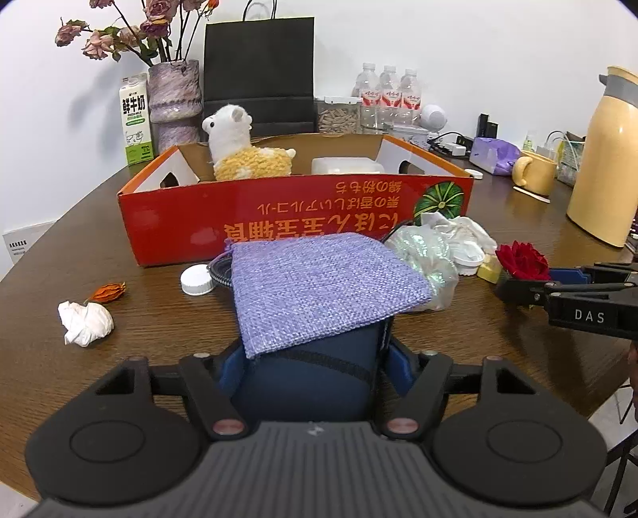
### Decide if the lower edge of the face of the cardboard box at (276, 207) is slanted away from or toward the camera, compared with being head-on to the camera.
away

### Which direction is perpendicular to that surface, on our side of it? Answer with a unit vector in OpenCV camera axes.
[0.22, 0.57, -0.79]

